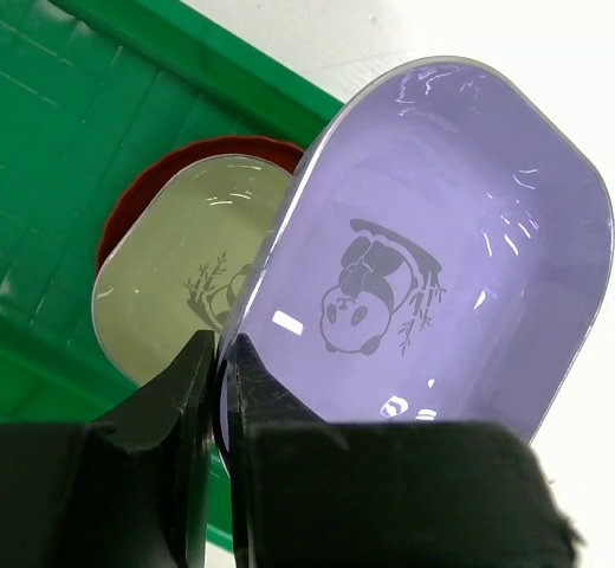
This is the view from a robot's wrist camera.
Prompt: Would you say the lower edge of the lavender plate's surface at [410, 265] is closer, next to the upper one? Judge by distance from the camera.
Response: no

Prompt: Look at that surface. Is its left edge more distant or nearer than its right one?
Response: nearer

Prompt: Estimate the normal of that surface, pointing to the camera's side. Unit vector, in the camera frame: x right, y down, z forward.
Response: x=0.36, y=0.22, z=-0.91

